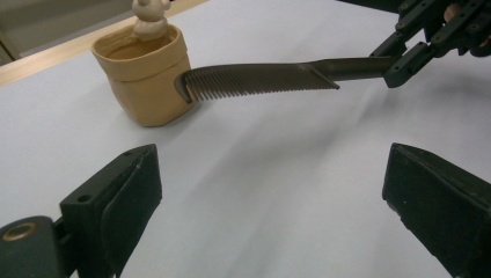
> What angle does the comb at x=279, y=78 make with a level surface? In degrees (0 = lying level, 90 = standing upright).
7 deg.
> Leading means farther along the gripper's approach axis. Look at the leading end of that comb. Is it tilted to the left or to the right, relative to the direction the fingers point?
Right.
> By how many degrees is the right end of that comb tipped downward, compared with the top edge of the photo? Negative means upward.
-5
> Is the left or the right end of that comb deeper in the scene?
Right.
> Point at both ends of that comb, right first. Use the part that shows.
x=397, y=68 and x=175, y=87
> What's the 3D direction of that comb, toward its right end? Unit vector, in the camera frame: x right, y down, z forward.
(0.94, -0.16, 0.31)
